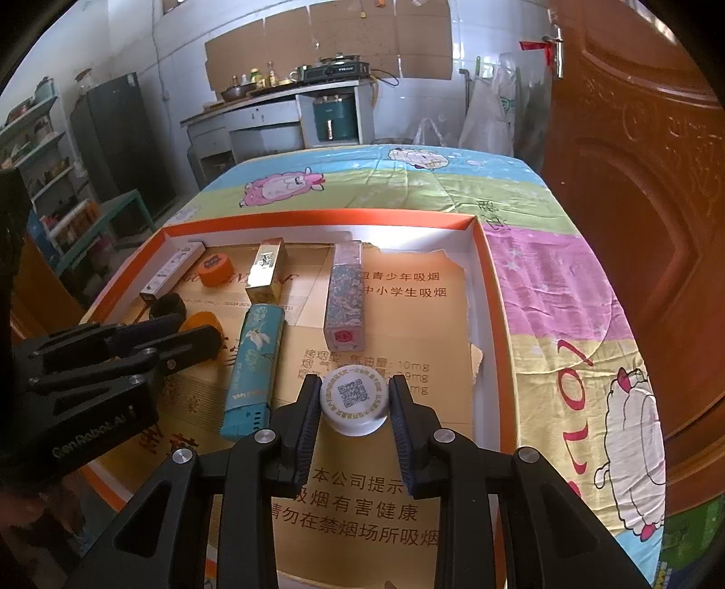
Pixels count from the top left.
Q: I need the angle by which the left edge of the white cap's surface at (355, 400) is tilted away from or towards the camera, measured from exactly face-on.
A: Away by 8 degrees.
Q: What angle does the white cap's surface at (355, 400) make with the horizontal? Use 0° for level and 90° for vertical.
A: 6 degrees.
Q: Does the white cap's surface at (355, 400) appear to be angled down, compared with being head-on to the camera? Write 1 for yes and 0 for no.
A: 0
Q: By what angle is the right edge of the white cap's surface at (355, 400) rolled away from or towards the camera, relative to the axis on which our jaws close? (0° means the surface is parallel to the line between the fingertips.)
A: Towards by 7 degrees.
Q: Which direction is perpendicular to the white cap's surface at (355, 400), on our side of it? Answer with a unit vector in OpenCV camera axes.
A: (-0.11, -0.63, -0.77)
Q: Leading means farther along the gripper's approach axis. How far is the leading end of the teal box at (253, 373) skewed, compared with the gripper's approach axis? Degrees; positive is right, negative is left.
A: -3
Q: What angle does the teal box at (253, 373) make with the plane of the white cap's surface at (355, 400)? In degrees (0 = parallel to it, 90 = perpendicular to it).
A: 5 degrees.
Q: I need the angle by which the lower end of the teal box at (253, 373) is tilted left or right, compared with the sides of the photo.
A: Left by 10 degrees.
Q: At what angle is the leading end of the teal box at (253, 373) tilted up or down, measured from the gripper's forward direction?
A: Up by 34 degrees.
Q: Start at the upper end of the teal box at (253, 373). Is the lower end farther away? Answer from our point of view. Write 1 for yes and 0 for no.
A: 0
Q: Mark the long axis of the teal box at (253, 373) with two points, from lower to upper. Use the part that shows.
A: (243, 443) and (267, 303)
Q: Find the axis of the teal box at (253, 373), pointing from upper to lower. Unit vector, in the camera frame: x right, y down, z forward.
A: (0.05, 0.71, -0.70)
